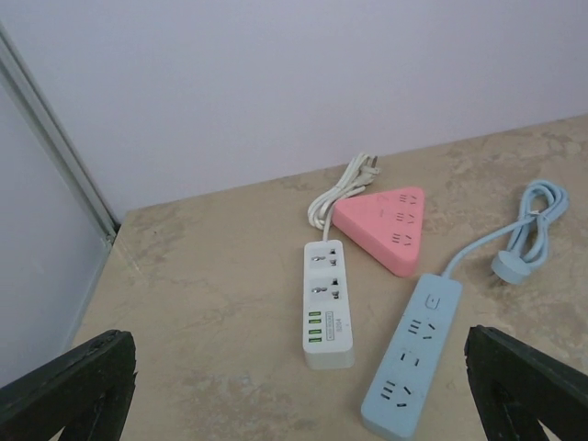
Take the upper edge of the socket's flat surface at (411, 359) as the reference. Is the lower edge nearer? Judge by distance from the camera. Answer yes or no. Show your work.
Normal (right, down, forward): [-0.16, -0.78, -0.61]
Result: Yes.
